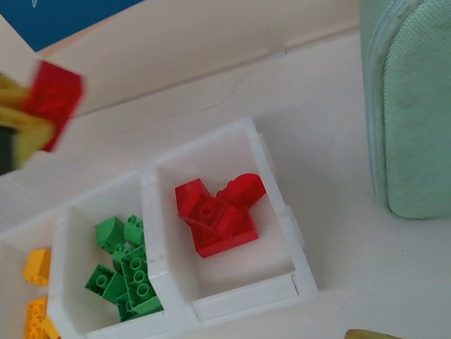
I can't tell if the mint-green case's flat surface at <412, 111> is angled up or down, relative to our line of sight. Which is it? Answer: down
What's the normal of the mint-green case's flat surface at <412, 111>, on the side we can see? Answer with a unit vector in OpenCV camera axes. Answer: x=-0.11, y=0.82, z=-0.55
